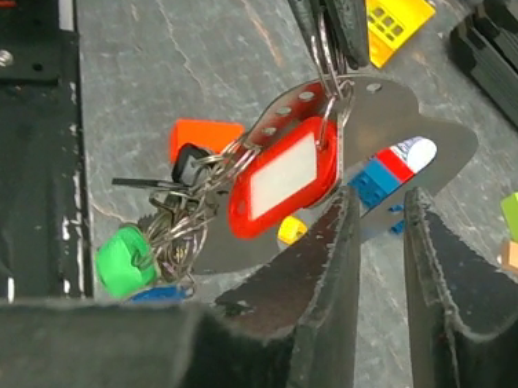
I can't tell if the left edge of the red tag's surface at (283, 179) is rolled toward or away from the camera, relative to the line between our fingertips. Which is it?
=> Away.
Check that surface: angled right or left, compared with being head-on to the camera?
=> Left.
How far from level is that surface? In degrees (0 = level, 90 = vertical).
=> 75 degrees.
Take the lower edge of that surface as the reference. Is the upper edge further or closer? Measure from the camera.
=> Further.
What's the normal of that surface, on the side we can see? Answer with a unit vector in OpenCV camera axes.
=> x=-0.82, y=-0.12, z=-0.56
